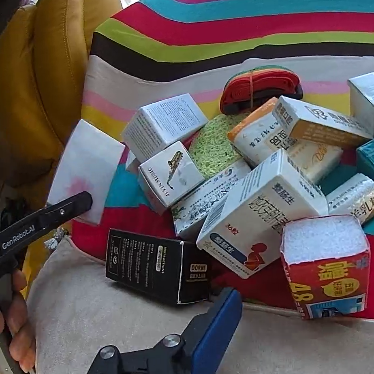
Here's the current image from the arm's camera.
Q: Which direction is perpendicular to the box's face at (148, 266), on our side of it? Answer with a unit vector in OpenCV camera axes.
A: [-0.59, -0.30, -0.75]
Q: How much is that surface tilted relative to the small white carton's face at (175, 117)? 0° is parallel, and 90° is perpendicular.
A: 74 degrees
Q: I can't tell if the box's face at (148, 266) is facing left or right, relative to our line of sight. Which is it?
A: left
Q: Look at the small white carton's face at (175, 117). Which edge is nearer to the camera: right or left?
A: the left edge
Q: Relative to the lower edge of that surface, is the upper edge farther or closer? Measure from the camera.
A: farther
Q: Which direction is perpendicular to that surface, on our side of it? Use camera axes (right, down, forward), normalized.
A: [0.60, -0.49, -0.63]
